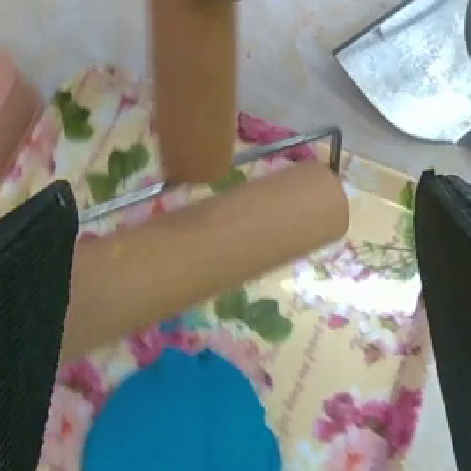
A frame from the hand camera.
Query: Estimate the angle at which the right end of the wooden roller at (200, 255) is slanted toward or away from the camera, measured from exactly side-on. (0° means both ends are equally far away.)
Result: away by 7 degrees
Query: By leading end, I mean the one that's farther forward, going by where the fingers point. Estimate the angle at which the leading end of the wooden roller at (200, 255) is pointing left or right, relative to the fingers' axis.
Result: right by 65 degrees
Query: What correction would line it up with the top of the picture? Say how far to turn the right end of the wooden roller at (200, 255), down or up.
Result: turn it down by 23 degrees
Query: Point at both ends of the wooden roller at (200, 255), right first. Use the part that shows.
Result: (346, 193) and (47, 320)
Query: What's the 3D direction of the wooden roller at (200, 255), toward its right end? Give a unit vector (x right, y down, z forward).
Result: [0.91, -0.38, 0.17]
